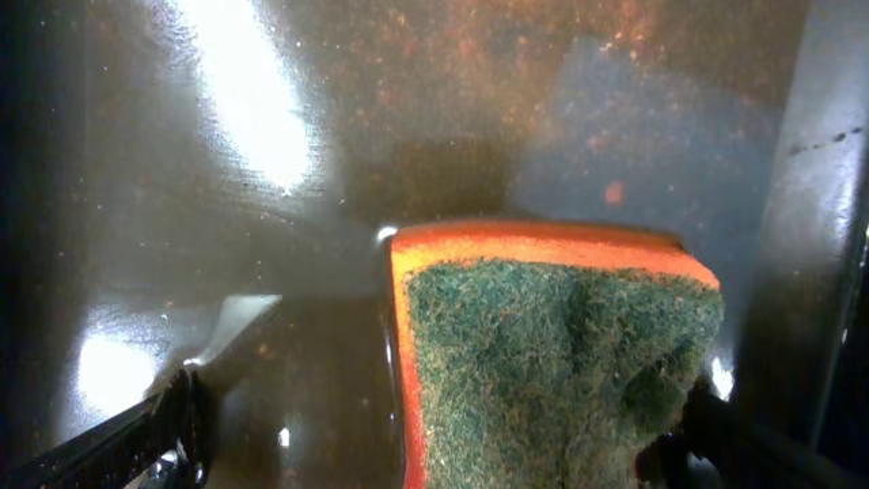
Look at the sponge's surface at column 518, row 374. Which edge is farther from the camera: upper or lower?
lower
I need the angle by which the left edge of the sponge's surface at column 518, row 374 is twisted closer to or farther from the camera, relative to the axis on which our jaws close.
farther by 3 degrees
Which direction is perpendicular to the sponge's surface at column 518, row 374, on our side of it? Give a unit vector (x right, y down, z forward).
(-0.05, 0.16, -0.99)
